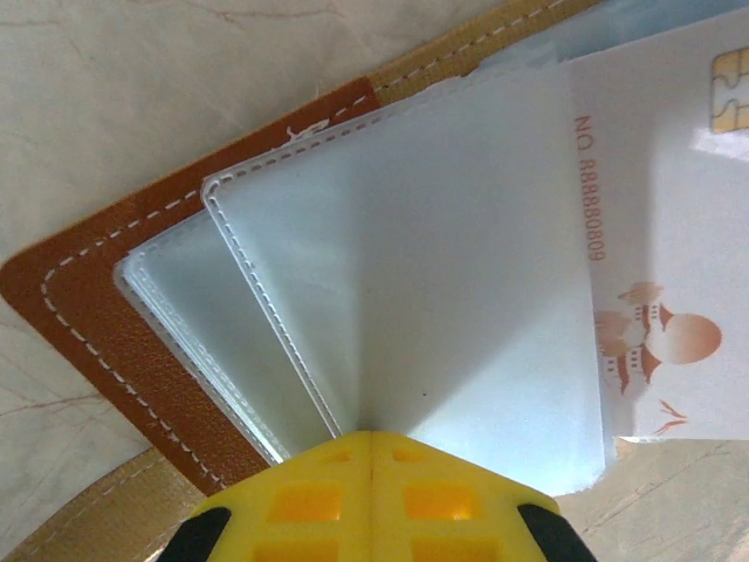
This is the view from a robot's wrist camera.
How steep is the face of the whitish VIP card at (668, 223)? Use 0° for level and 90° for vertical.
18°
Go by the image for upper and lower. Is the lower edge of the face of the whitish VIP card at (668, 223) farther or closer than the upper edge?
farther
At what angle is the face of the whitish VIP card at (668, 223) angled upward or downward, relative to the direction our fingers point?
down by 3°
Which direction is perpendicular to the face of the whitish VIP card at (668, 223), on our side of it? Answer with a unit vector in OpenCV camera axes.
[-0.02, 0.49, -0.87]
